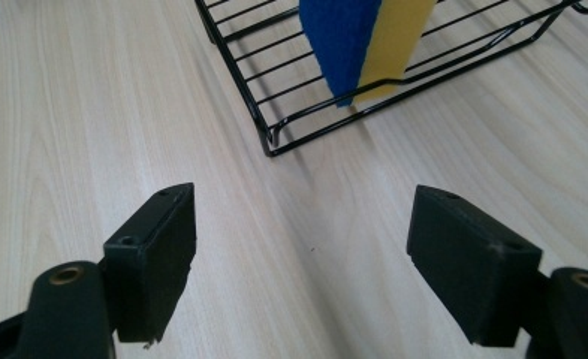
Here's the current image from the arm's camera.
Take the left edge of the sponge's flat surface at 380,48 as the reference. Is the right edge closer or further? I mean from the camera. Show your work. Normal (right, down, forward): (0.25, 0.89, -0.37)
Result: further
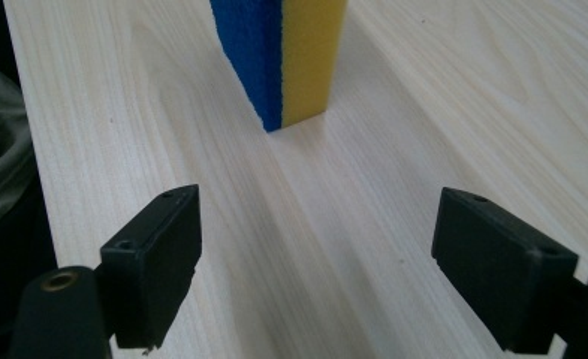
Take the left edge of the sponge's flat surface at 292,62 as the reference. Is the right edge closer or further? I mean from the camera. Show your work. Normal (right, down, forward): (0.41, 0.84, -0.35)
Result: further
